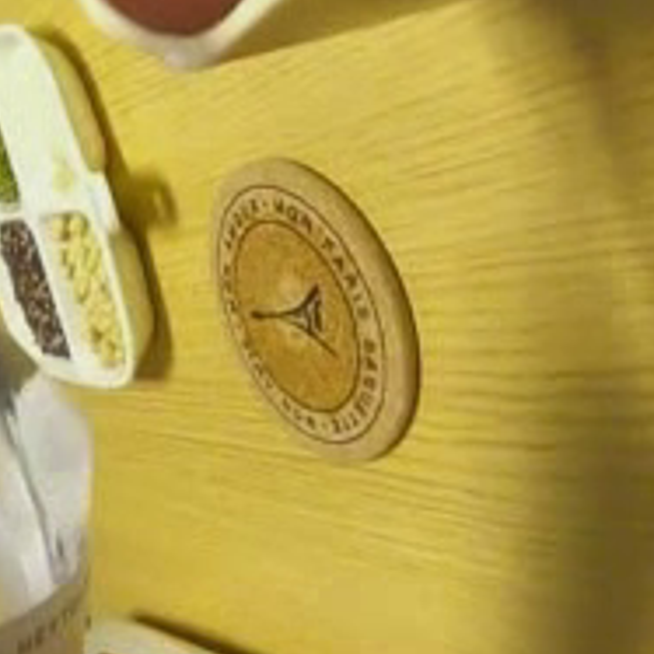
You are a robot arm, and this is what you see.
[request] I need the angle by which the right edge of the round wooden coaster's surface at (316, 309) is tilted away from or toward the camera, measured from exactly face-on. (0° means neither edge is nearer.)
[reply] 57° toward
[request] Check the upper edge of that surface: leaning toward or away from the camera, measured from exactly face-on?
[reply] Toward
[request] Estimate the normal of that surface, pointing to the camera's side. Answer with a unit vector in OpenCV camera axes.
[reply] (-0.80, 0.27, -0.53)
